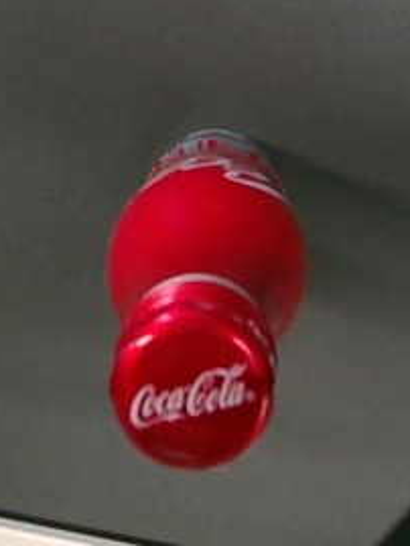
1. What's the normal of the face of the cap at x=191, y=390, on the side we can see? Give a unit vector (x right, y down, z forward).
x=-0.02, y=0.29, z=-0.96
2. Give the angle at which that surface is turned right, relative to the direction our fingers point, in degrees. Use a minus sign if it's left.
1
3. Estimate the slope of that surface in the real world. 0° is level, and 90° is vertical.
1 degree
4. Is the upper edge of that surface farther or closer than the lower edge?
closer
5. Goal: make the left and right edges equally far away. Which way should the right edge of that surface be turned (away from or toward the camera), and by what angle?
turn it 2 degrees away from the camera
